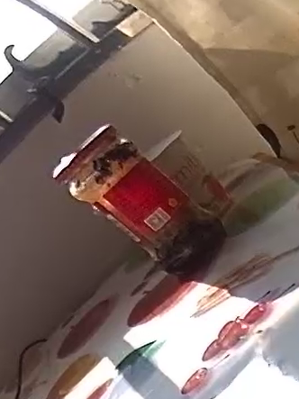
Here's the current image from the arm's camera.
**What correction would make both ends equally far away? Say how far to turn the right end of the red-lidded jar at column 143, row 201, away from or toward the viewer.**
Turn it toward the viewer by 6°.

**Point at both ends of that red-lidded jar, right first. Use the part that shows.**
column 206, row 261 and column 77, row 145

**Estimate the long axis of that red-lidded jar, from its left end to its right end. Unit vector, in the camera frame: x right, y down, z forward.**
(0.70, 0.71, 0.11)

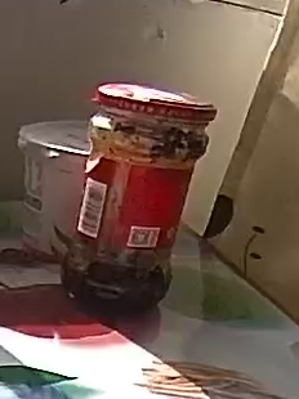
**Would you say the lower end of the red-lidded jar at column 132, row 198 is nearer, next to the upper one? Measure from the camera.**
No.

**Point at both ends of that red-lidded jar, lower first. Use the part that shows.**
column 108, row 312 and column 158, row 87

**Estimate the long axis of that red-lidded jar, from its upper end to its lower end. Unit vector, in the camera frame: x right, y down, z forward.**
(-0.19, 0.95, 0.24)

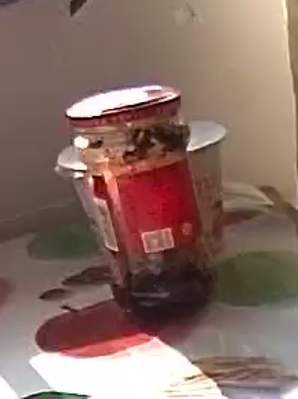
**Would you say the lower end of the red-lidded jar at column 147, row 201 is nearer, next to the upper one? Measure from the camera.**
No.

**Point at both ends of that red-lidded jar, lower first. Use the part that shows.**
column 177, row 314 and column 116, row 89

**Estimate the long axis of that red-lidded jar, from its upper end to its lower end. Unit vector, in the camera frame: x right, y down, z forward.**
(0.23, 0.93, 0.28)

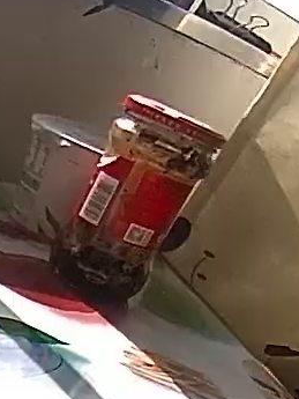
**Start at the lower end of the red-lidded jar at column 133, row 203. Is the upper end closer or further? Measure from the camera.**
Closer.

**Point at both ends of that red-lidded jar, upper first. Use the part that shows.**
column 182, row 112 and column 86, row 296

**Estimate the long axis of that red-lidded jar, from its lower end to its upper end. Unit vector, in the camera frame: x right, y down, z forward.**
(0.43, -0.88, -0.18)

